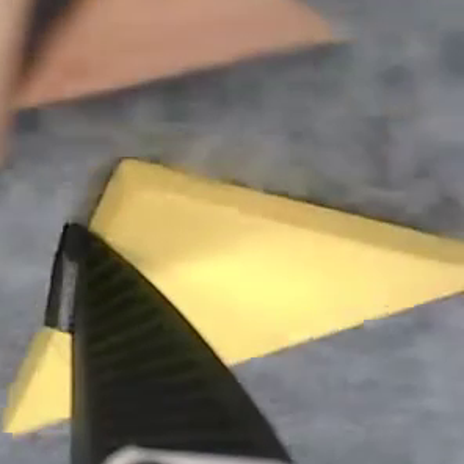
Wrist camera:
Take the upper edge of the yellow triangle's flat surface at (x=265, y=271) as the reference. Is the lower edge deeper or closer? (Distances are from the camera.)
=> deeper
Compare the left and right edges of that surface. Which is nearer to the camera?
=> left
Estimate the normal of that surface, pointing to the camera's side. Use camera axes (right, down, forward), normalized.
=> x=0.22, y=0.71, z=-0.67
